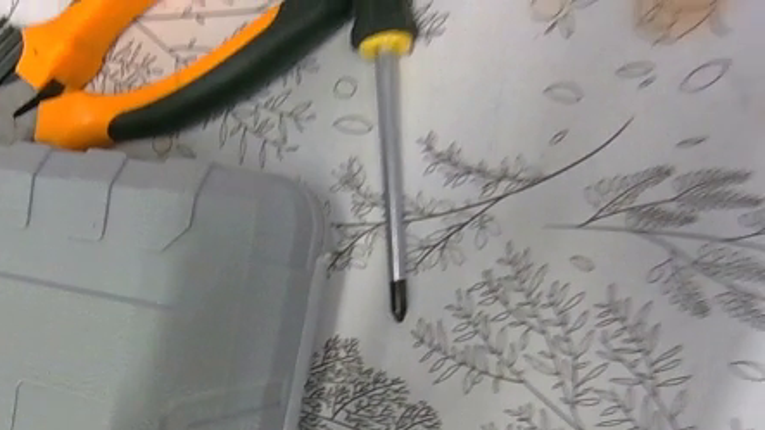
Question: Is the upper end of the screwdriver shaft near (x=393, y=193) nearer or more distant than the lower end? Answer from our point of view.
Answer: More distant

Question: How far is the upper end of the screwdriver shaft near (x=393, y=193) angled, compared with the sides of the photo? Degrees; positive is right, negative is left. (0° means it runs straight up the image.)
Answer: -3

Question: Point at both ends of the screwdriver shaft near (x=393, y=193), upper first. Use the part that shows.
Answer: (x=385, y=50) and (x=400, y=322)

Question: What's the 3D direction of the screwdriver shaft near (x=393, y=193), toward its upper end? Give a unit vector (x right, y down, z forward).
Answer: [-0.08, -0.97, 0.22]

